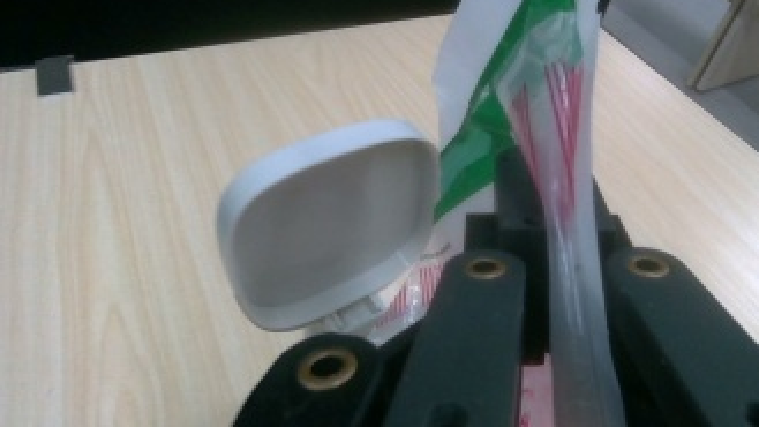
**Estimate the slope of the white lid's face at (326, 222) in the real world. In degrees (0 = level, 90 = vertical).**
89°

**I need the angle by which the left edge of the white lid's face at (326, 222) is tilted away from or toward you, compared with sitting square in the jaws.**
Toward by 38°

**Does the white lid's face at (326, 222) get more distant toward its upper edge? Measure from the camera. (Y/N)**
N

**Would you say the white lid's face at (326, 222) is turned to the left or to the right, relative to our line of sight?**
Right

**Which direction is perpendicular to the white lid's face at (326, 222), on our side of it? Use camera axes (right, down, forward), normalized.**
(0.51, 0.68, -0.53)

